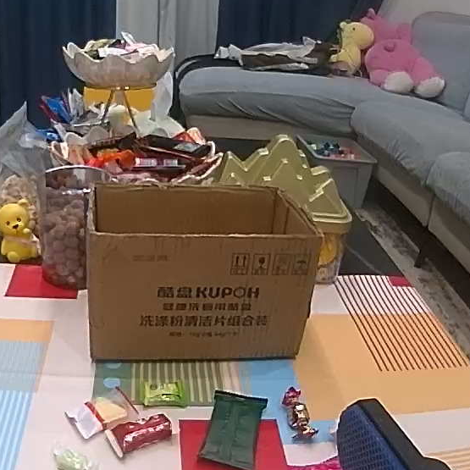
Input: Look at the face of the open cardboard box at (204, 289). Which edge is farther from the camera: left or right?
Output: Right.
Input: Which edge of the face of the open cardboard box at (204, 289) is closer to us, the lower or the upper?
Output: Upper.
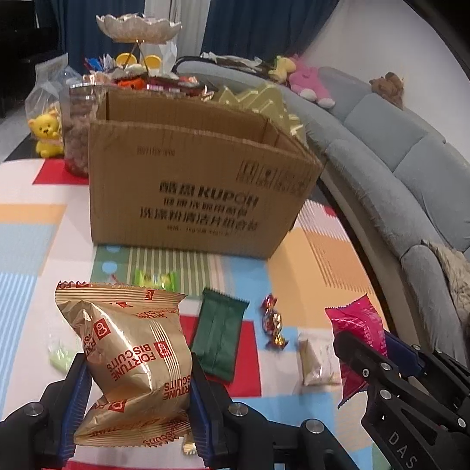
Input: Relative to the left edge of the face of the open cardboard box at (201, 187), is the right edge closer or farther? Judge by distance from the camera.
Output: Farther.
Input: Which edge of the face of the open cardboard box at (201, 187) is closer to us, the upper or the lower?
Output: Upper.
